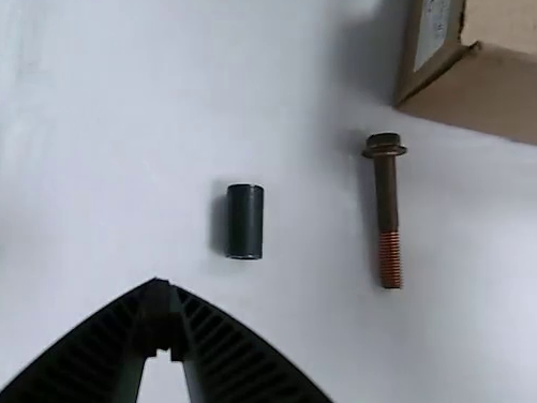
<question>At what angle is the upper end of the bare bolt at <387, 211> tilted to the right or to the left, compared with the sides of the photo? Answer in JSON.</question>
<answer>{"direction": "left", "degrees": 3}</answer>
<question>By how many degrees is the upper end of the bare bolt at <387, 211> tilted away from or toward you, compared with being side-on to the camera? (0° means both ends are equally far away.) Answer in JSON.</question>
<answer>{"direction": "away", "degrees": 8}</answer>
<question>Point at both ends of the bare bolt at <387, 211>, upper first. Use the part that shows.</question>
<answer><383, 132> and <391, 288></answer>
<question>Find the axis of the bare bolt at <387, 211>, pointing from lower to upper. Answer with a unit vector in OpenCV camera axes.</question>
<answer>x=-0.02, y=-0.99, z=0.16</answer>
